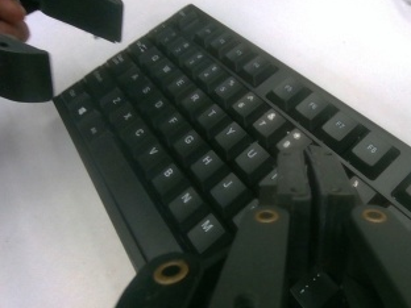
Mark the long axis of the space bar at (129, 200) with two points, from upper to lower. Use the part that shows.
(98, 136) and (159, 263)
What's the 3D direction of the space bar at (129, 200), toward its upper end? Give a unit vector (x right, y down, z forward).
(-0.46, -0.63, 0.62)
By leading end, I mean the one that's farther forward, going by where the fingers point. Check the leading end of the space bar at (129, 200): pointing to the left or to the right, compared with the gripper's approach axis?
Left
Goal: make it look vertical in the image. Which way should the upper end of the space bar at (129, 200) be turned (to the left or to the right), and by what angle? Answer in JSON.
{"turn": "right", "degrees": 26}
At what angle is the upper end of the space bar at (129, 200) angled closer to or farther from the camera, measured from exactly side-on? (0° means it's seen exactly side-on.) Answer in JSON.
{"direction": "farther", "degrees": 40}
